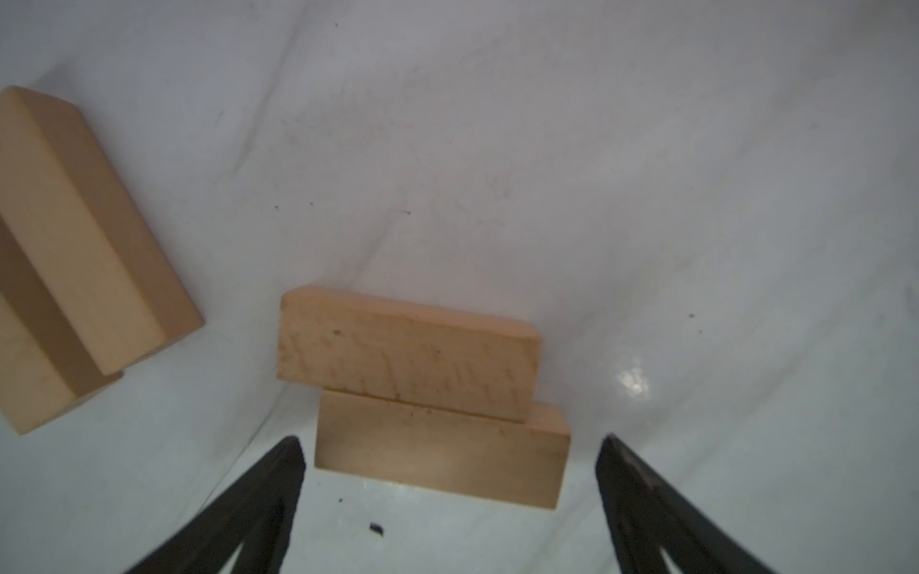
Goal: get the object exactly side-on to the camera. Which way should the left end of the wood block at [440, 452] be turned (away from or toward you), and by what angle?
Turn it 2 degrees away from me
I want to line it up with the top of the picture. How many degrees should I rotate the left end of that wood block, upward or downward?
Turn it 11 degrees down
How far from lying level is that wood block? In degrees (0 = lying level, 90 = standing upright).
1 degree
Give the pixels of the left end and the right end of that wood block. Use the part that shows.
[313, 427] and [572, 477]
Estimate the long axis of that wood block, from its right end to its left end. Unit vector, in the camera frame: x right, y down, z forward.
[-0.99, -0.16, -0.01]
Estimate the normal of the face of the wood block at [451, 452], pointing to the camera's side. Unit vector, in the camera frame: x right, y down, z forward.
[-0.03, 0.18, -0.98]
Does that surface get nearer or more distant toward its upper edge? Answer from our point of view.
Nearer
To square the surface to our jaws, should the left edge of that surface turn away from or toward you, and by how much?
Turn it 4 degrees toward me
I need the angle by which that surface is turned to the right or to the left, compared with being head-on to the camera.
4 degrees left
